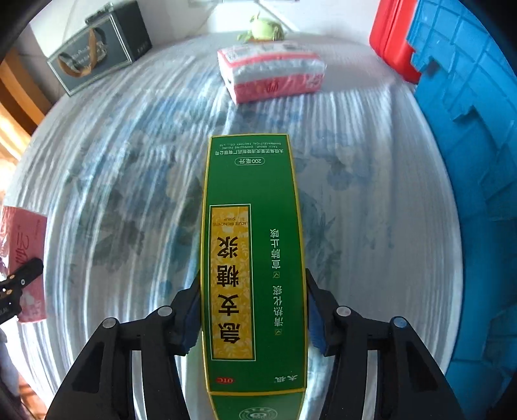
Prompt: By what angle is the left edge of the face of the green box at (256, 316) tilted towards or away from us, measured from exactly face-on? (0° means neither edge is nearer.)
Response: 1° towards.

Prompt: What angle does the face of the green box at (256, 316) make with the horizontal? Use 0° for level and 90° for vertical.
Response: 4°.

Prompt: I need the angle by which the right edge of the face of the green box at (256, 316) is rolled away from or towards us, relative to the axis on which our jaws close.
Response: 0°.

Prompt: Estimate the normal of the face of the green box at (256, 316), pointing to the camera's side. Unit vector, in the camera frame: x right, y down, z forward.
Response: x=0.02, y=-0.42, z=-0.91

